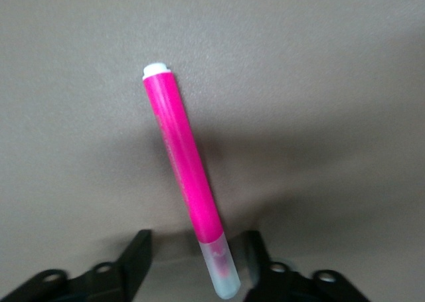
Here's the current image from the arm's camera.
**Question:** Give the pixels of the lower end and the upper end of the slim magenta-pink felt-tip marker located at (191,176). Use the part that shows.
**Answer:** (233,296) and (152,63)

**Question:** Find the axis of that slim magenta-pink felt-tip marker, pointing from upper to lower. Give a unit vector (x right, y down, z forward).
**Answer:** x=0.30, y=0.93, z=0.20

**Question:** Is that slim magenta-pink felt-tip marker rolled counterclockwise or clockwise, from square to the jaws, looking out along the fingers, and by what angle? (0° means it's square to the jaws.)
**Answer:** 16° CCW.

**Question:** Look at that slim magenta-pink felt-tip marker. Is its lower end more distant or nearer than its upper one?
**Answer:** More distant.

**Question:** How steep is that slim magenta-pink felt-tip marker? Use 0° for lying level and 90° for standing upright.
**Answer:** 0°.

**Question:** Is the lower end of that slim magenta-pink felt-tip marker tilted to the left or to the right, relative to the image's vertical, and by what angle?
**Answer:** 19° right.

